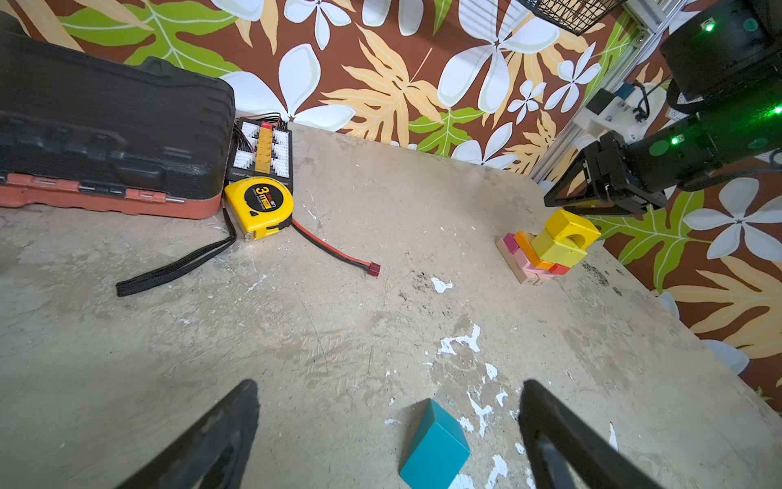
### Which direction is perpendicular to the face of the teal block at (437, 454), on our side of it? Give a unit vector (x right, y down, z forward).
(-0.03, -0.13, -0.99)

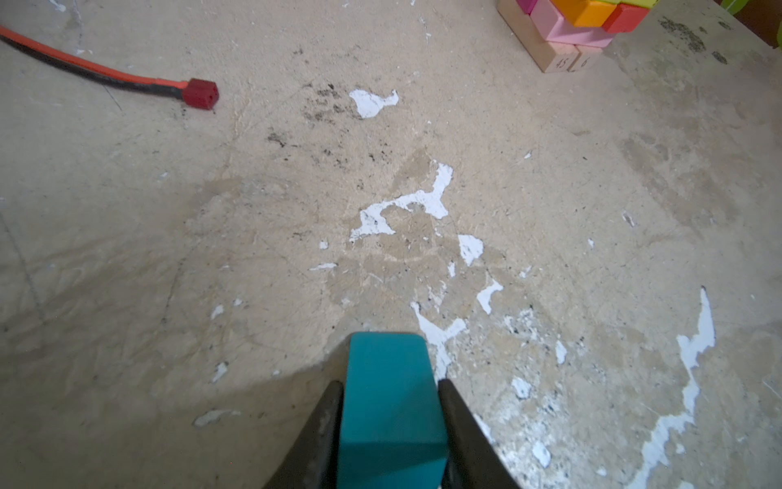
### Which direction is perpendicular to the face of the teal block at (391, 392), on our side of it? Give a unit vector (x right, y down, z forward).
(0.06, -0.92, -0.40)

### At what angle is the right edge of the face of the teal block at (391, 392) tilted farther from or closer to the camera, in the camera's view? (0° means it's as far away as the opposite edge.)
5 deg farther from the camera.

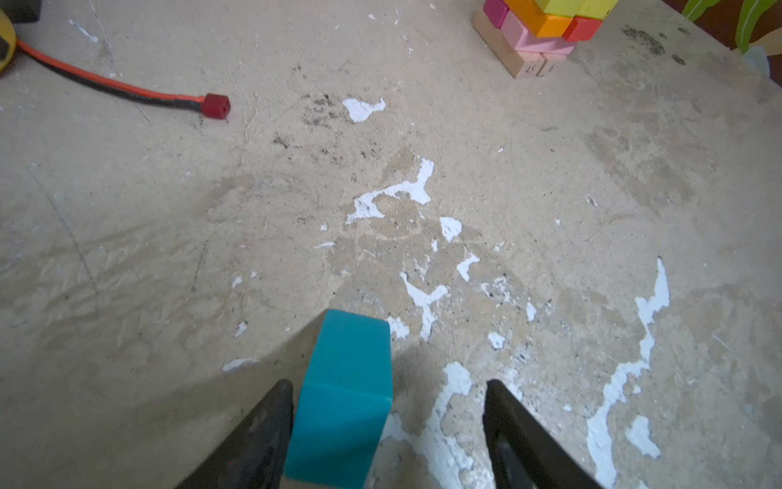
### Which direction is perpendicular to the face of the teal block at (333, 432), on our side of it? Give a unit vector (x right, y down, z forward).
(-0.01, 0.21, -0.98)

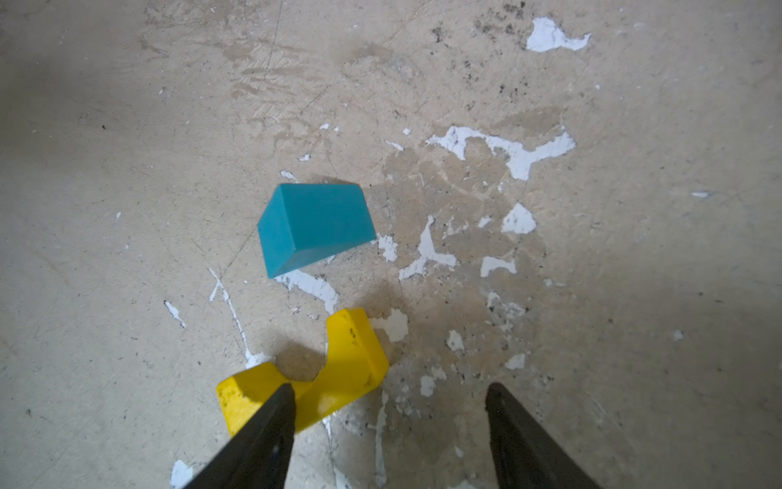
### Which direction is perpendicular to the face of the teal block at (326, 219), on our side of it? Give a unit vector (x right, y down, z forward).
(0.56, -0.37, -0.74)

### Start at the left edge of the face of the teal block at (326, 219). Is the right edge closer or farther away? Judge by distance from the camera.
Farther away.

